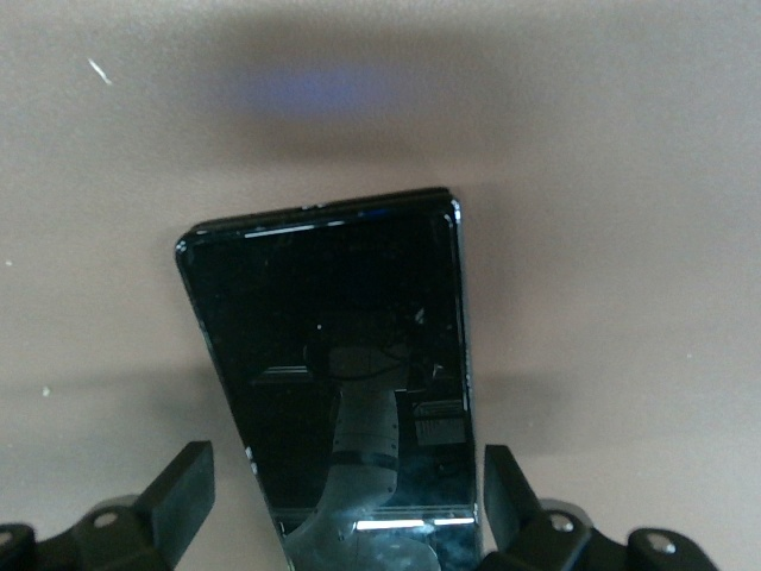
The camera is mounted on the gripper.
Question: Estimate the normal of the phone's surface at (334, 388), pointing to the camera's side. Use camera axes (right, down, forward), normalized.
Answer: x=0.00, y=0.40, z=-0.91

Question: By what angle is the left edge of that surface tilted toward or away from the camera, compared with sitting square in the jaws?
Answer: 0°

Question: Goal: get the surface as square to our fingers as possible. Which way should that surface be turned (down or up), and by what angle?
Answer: Turn it 17° up

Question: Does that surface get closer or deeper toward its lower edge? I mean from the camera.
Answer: Deeper

